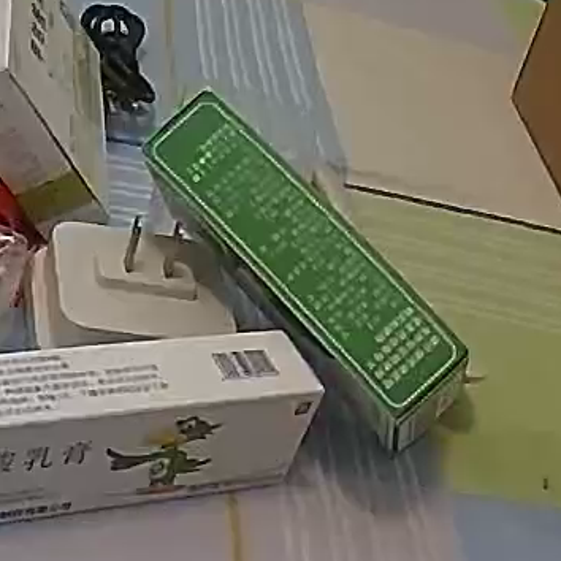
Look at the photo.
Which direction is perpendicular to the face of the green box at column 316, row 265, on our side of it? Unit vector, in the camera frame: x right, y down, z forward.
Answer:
[-0.10, -0.30, -0.95]
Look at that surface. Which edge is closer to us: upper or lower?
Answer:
the lower edge
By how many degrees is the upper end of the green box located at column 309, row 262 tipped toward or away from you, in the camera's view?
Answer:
away from me by 17 deg
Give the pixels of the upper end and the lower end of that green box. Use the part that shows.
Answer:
column 168, row 116 and column 444, row 414
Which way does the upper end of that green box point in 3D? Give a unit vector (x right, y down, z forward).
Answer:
[-0.65, -0.70, 0.29]
